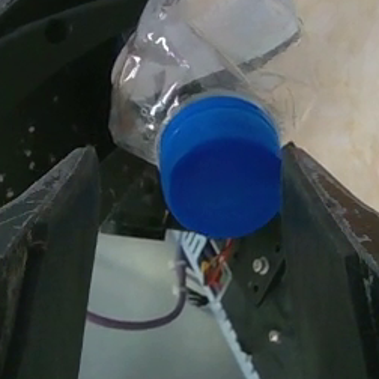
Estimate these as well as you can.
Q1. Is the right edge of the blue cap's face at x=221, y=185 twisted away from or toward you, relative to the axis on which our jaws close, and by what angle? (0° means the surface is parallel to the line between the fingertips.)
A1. Away by 2 degrees.

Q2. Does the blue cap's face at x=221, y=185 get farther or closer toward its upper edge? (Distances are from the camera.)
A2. Closer.

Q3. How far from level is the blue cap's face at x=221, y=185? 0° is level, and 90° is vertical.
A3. 71 degrees.

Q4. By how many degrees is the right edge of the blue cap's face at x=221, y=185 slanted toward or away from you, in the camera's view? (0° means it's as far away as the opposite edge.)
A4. Away by 4 degrees.

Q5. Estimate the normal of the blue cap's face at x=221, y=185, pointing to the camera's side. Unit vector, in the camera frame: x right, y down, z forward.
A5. [0.01, 0.55, -0.84]

